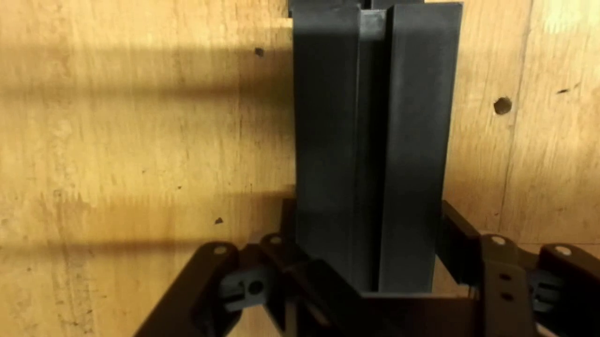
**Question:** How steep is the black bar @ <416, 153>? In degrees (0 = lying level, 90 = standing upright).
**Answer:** 9 degrees

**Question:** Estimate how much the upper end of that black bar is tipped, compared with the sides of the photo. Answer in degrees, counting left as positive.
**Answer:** -3

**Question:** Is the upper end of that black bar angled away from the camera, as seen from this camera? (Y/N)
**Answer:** N

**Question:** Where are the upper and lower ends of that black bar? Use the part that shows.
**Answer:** <425, 2> and <408, 295>

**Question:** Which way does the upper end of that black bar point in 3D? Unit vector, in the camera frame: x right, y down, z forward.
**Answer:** [-0.06, -0.94, -0.35]

